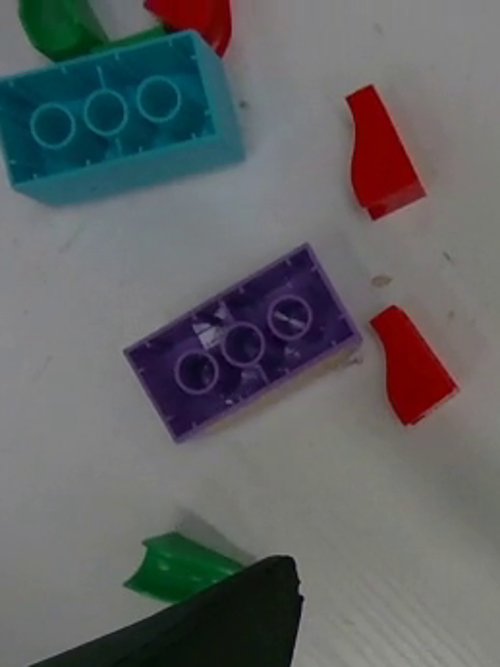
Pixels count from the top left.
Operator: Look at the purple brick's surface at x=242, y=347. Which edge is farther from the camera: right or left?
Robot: The left edge
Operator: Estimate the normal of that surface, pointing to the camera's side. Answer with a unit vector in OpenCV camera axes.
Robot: x=-0.34, y=-0.11, z=-0.93
